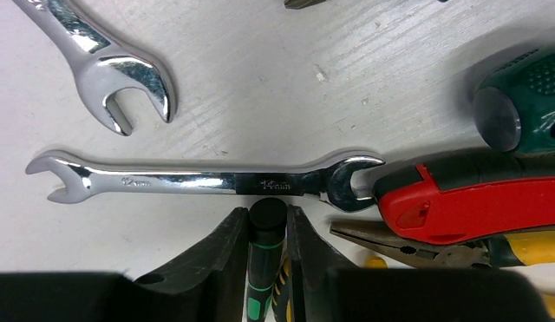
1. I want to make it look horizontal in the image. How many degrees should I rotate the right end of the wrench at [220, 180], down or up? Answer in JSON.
{"turn": "up", "degrees": 1}
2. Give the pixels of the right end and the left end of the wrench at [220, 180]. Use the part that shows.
[384, 182] and [26, 178]
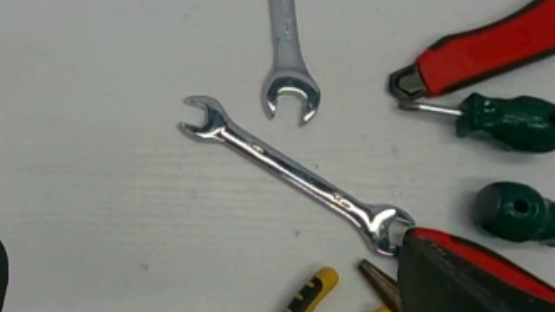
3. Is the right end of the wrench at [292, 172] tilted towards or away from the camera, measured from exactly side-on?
Away.
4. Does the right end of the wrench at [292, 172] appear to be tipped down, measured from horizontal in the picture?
Yes.
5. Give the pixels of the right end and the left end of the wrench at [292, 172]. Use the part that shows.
[405, 241] and [182, 105]
